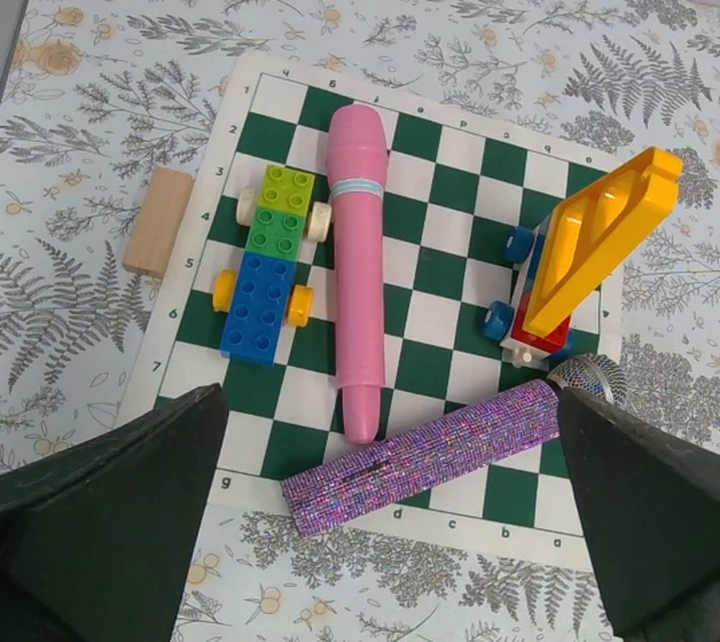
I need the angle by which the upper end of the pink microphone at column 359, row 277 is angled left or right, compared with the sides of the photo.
1 degree left
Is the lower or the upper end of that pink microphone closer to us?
lower
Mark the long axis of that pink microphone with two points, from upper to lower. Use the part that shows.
column 356, row 104 and column 362, row 443
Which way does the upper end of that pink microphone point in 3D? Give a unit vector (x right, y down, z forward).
x=-0.02, y=-0.97, z=0.24
